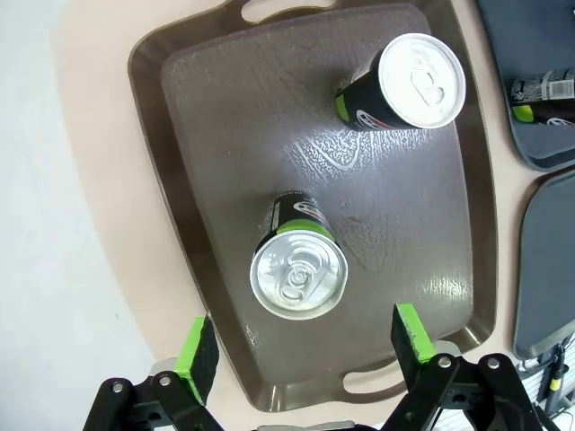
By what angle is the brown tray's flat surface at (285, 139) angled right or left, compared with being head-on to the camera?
3° right
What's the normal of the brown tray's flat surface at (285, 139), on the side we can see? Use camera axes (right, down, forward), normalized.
(0.05, 0.24, -0.97)
